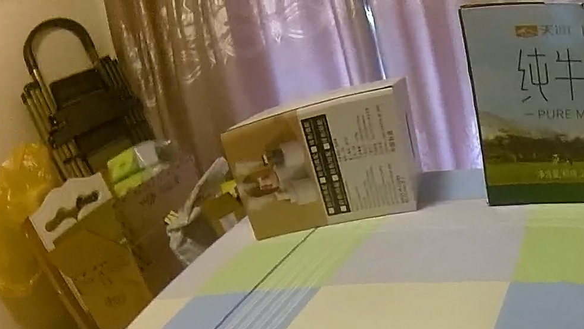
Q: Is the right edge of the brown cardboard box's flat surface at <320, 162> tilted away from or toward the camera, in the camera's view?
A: toward
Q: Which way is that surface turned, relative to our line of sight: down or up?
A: down
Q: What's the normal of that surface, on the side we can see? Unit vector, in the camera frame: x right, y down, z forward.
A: x=-0.30, y=0.26, z=-0.92
